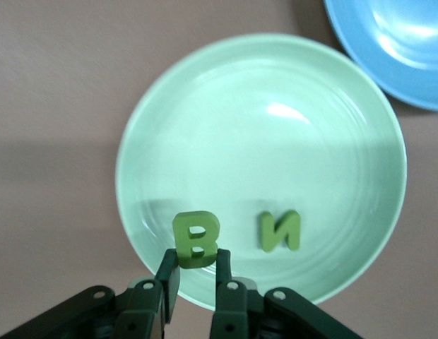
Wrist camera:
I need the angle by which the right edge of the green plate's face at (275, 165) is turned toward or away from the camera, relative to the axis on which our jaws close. 1 degree away from the camera.
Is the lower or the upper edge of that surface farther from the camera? The lower edge.
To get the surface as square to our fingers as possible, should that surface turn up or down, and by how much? Turn it 8 degrees up.
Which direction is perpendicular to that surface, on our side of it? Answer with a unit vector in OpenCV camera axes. (0.03, 0.21, -0.98)
